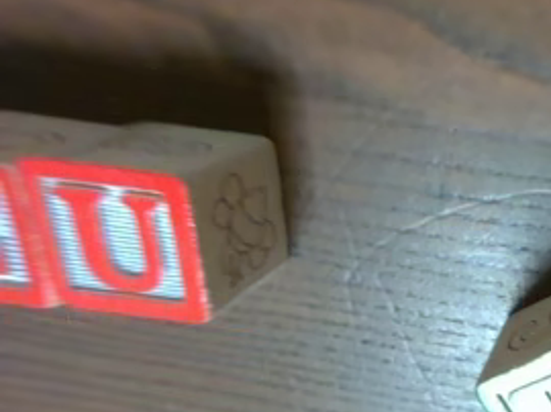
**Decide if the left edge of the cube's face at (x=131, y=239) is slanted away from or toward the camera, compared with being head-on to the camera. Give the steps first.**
Normal (right, down, forward): [-0.47, 0.31, -0.83]
Result: away

